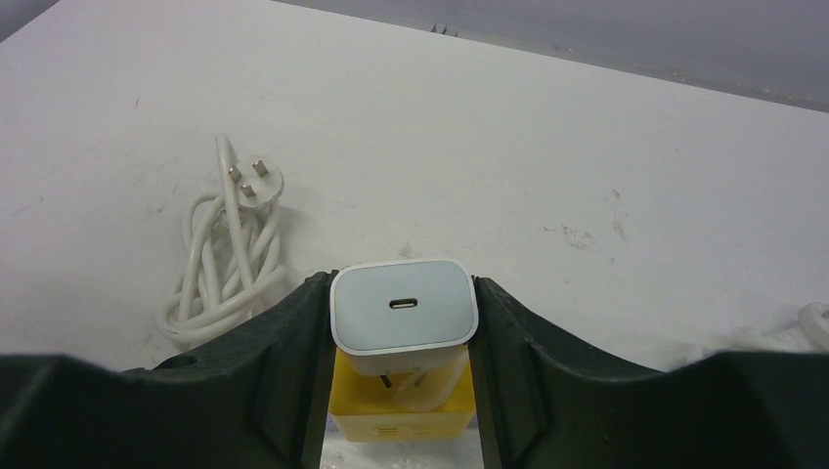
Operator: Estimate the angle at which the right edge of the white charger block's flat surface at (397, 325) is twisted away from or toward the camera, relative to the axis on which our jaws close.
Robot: 1° away from the camera
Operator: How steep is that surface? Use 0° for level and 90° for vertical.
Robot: 10°
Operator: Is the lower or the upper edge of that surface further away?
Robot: the upper edge
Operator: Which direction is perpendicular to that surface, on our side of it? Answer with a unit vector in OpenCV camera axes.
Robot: x=0.03, y=-0.38, z=-0.92
